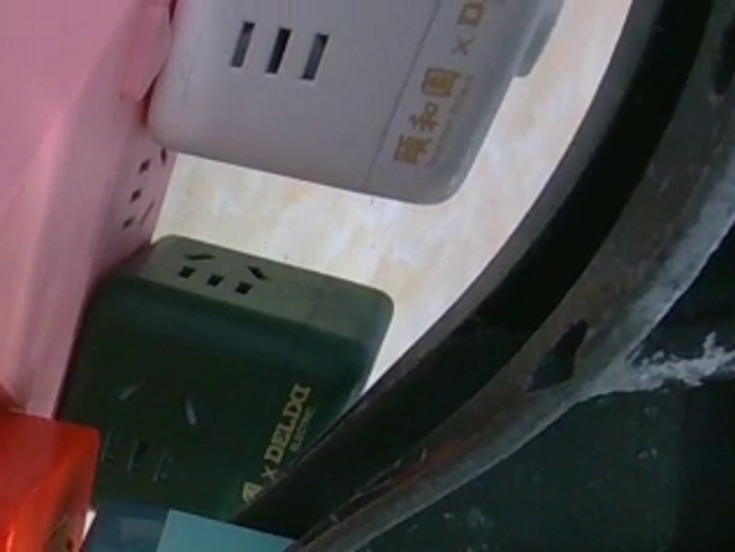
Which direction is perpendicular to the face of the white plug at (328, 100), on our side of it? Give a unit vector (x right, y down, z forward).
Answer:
[-0.05, 0.25, -0.97]
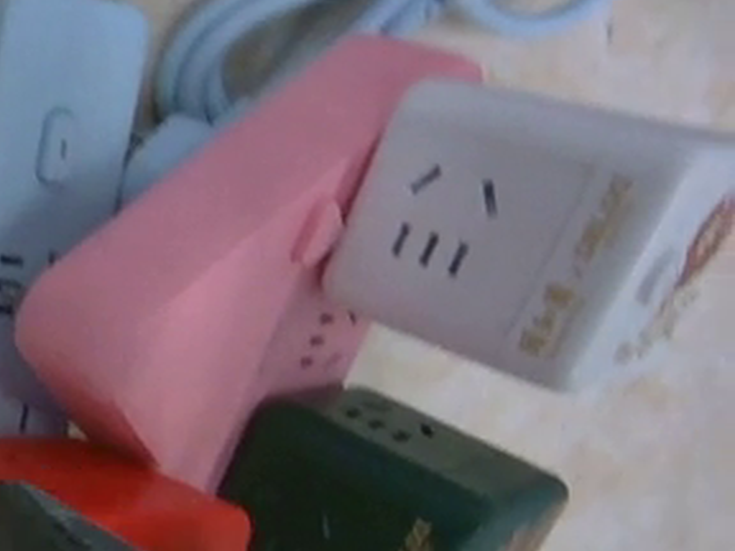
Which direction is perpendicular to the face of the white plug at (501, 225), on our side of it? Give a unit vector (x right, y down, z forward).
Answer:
[-0.38, 0.03, -0.92]
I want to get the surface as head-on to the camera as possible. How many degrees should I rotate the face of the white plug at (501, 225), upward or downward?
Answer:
0°
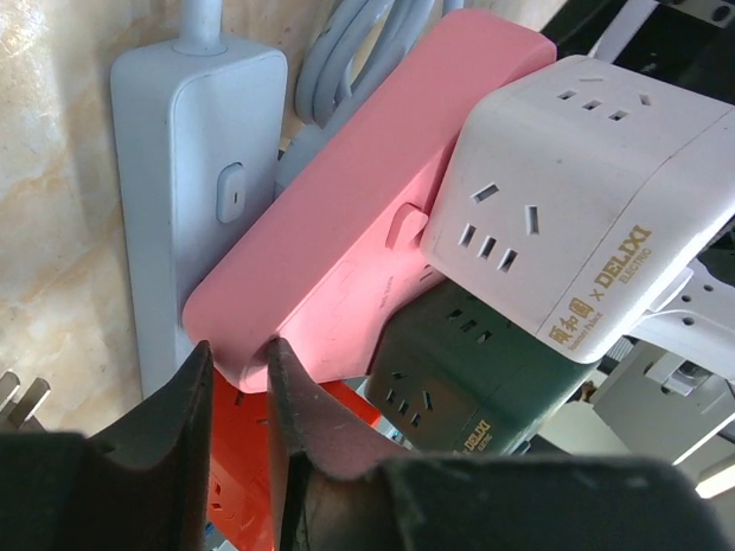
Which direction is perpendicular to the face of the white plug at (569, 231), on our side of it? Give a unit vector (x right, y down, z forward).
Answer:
[-0.60, 0.42, -0.68]
